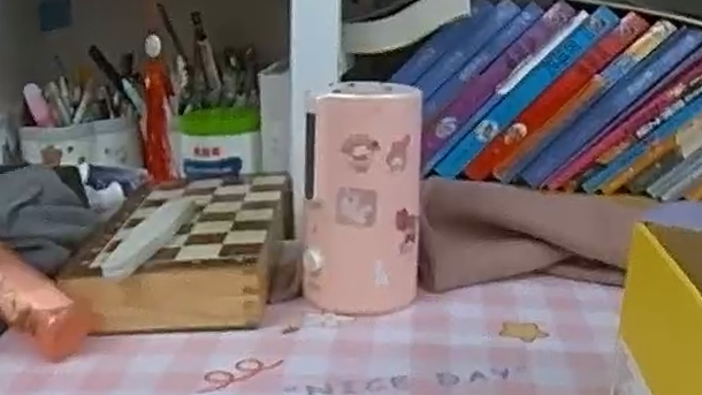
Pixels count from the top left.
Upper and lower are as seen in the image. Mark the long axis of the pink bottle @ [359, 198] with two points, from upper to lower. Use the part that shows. [361, 82] and [359, 315]
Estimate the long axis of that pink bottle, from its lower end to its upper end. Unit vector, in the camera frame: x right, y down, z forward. x=0.00, y=-0.97, z=-0.24
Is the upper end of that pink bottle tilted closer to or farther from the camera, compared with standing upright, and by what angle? 1° farther
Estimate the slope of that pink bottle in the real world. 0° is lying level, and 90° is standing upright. 89°
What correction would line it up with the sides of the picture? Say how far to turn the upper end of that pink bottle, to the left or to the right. Turn it 1° left
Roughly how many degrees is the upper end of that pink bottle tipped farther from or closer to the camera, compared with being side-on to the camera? 14° closer
